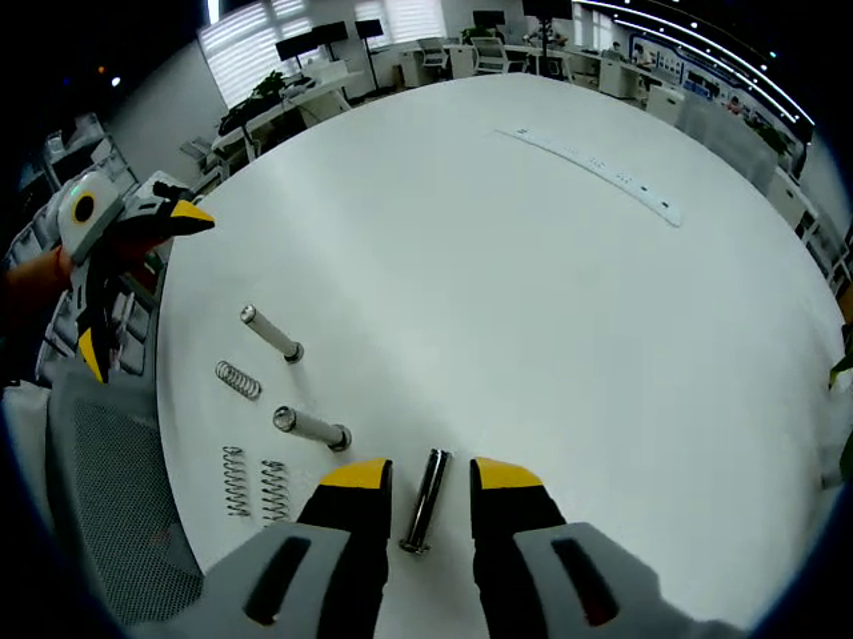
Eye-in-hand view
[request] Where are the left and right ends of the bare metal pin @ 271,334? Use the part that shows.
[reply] 243,309 and 301,357
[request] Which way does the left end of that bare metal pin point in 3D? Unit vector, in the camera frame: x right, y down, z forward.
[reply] x=-0.14, y=-0.50, z=-0.85
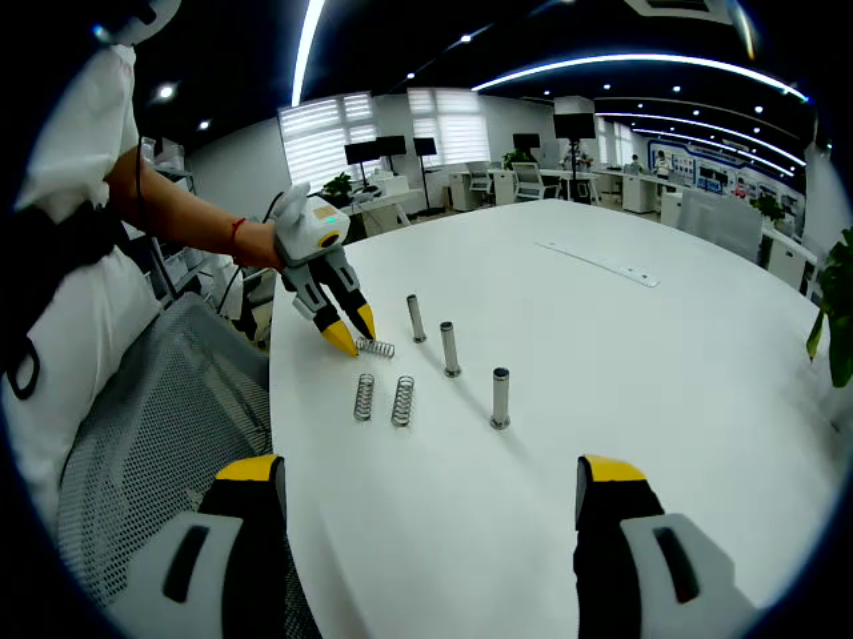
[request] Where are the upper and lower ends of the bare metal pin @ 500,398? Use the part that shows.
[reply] 500,368 and 499,429
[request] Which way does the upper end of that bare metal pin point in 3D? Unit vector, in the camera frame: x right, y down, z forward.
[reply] x=-0.17, y=-0.84, z=-0.51
